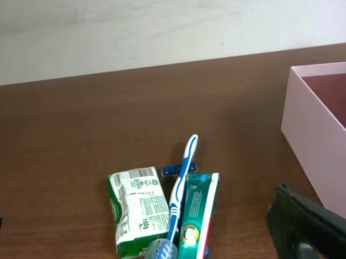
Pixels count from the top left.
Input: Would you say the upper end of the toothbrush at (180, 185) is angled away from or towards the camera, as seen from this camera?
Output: Away
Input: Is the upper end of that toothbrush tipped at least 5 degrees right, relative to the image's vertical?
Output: Yes
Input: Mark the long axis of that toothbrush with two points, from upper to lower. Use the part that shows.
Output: (193, 134) and (167, 240)
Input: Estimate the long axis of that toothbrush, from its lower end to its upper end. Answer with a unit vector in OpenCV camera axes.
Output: [0.20, -0.56, 0.80]
